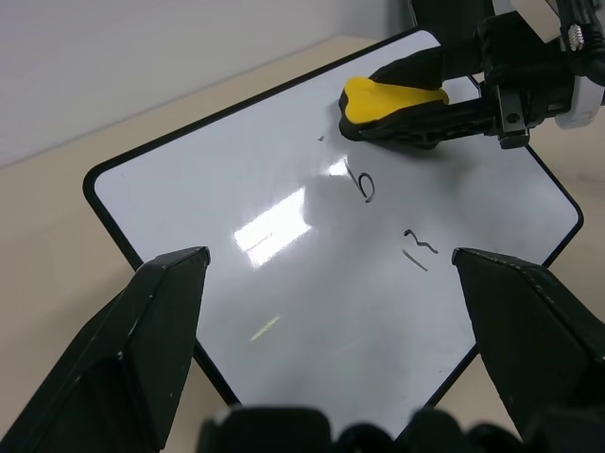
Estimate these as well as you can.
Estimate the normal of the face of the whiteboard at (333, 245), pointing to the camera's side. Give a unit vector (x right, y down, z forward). (0.33, -0.32, -0.89)
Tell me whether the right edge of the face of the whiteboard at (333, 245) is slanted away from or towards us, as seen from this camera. away
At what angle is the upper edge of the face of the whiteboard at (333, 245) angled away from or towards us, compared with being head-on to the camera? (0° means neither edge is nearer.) away by 17 deg
